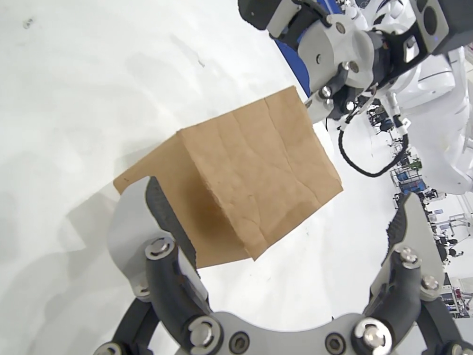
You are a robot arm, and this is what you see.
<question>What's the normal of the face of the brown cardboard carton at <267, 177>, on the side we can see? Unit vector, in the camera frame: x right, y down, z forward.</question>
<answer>[0.25, -0.20, -0.95]</answer>
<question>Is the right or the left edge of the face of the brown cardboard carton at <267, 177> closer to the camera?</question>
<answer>The left edge</answer>
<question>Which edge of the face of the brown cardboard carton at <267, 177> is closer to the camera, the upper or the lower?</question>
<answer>The lower edge</answer>
